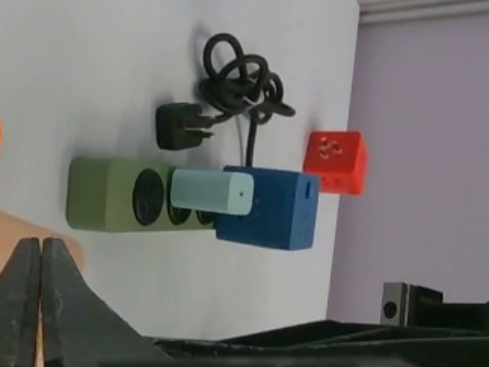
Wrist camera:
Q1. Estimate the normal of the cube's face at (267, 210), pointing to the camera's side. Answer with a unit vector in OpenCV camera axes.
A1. (-0.37, -0.07, -0.93)

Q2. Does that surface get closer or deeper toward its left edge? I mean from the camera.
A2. Deeper.

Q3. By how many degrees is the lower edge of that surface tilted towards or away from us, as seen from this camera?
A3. 2 degrees towards us.

